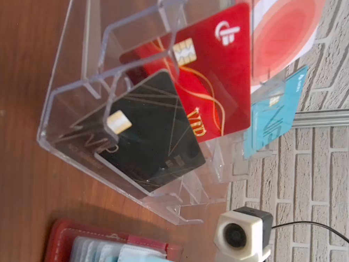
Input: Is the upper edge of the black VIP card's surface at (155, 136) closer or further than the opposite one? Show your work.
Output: Normal (right, down, forward): (0.36, 0.75, -0.56)
Result: closer
